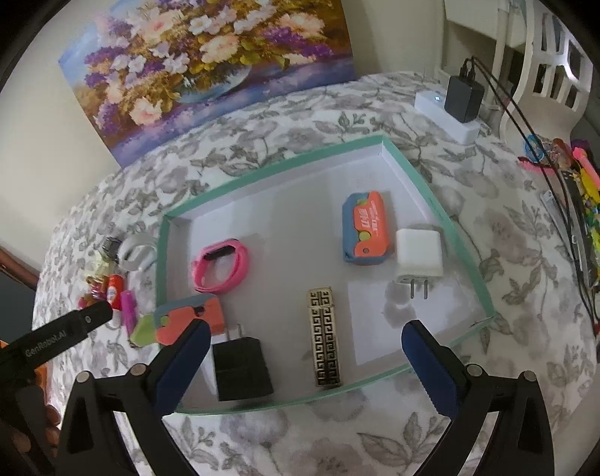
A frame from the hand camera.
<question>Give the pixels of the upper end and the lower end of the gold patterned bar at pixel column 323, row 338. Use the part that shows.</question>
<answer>column 318, row 288 and column 328, row 388</answer>
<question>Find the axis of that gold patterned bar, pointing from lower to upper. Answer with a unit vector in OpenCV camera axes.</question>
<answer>[-0.08, -0.88, 0.47]</answer>
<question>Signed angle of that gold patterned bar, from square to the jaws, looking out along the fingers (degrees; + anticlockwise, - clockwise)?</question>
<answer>7</answer>
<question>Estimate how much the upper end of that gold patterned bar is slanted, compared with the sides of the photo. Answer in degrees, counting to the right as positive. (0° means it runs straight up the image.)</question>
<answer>-6</answer>
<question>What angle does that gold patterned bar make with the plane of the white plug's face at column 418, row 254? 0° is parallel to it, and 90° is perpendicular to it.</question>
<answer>0 degrees</answer>
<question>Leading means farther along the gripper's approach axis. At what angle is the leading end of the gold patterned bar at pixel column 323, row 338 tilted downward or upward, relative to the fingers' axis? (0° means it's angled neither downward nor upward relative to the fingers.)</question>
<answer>51 degrees upward</answer>
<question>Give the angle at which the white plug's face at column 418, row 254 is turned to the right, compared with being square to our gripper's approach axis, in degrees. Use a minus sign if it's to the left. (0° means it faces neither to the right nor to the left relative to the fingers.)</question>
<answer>-15</answer>
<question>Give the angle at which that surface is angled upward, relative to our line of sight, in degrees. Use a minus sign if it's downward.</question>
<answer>23</answer>
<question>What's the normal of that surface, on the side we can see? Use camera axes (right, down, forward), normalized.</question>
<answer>[-0.22, -0.45, -0.87]</answer>
